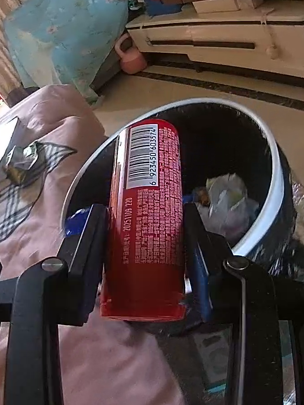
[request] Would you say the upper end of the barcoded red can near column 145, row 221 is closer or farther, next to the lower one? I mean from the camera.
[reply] farther
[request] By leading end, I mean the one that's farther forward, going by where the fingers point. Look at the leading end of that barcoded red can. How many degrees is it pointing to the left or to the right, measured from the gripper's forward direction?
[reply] to the right by 3°
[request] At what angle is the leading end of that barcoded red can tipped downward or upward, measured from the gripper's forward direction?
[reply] upward by 35°
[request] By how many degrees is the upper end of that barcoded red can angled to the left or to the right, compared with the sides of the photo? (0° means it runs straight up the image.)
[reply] to the right by 2°
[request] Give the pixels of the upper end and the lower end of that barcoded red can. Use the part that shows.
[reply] column 149, row 118 and column 141, row 322
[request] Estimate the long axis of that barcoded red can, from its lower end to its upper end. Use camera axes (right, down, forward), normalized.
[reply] x=0.02, y=-0.89, z=0.46
